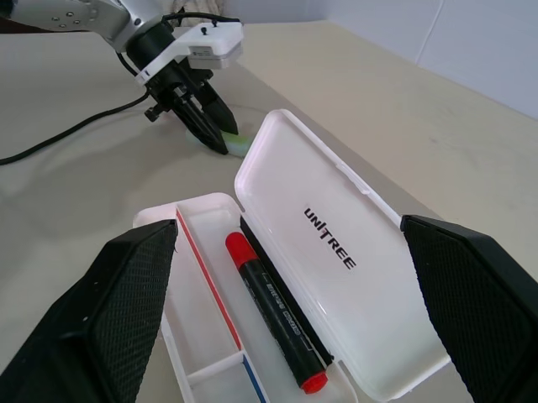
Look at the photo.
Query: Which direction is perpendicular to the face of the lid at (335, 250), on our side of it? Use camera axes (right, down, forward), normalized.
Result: [-0.74, -0.01, -0.67]
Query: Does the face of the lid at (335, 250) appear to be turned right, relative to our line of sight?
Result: nope
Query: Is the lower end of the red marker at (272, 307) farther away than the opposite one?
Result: nope
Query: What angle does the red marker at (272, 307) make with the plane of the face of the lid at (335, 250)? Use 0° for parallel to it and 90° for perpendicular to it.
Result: 2 degrees
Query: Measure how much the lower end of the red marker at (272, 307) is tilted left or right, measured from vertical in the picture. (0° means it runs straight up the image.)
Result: 30 degrees right
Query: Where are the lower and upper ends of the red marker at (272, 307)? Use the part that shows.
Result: (320, 389) and (230, 234)
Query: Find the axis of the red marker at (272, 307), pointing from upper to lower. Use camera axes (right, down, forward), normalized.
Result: [0.47, 0.65, -0.59]
